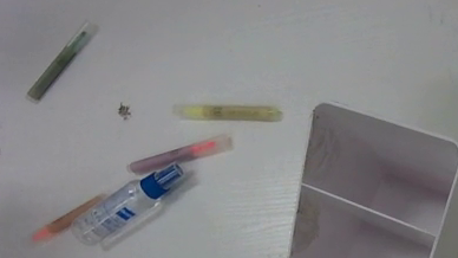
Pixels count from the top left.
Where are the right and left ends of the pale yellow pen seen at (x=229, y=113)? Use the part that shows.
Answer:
(x=281, y=114) and (x=174, y=112)
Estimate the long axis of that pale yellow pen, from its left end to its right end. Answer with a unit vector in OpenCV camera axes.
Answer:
[0.80, 0.00, -0.60]
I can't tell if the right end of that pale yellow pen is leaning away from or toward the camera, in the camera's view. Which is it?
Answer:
toward the camera
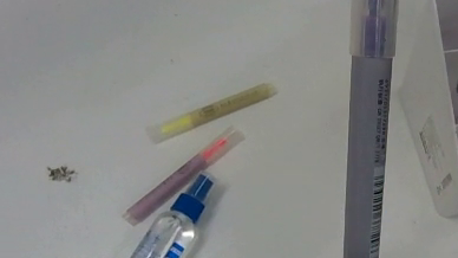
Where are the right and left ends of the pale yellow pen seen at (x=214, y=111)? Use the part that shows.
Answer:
(x=275, y=87) and (x=150, y=137)
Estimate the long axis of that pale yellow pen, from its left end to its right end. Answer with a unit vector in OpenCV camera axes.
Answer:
[0.91, -0.41, 0.09]
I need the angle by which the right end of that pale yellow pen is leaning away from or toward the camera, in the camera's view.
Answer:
5° away from the camera
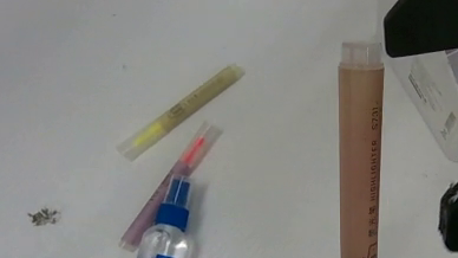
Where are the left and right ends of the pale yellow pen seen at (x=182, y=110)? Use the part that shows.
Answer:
(x=123, y=155) and (x=240, y=66)
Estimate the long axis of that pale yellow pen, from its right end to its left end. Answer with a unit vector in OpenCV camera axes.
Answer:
[-0.78, 0.62, -0.07]
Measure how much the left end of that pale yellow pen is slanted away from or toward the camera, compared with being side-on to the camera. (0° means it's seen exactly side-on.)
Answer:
1° toward the camera
